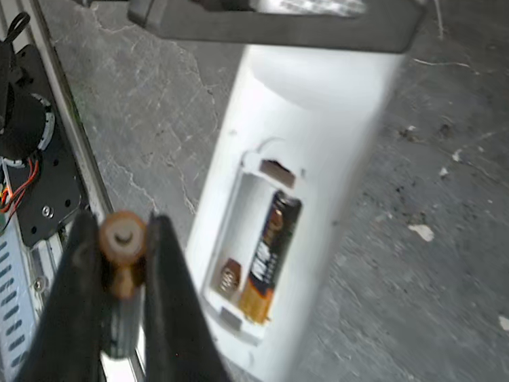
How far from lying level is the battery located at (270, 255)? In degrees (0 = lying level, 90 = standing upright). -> 29°.
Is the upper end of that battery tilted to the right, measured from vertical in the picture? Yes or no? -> Yes.
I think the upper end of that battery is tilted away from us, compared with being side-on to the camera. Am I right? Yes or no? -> No.
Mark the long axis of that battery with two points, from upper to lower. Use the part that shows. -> (289, 195) and (249, 320)
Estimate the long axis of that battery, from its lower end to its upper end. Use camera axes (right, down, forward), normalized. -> x=0.33, y=-0.84, z=-0.44
